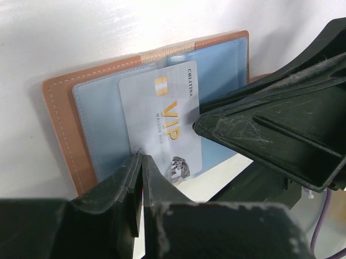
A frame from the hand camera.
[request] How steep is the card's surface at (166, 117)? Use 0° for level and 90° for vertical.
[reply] 3°
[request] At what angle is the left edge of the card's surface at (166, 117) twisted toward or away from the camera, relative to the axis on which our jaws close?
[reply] 32° toward
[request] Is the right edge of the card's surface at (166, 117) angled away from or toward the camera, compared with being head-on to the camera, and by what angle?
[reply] 37° away
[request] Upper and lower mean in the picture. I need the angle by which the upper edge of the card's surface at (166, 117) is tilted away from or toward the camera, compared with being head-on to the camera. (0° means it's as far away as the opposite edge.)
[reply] 14° toward
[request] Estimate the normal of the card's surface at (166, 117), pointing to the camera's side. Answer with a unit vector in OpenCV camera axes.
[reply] x=0.61, y=0.24, z=-0.76
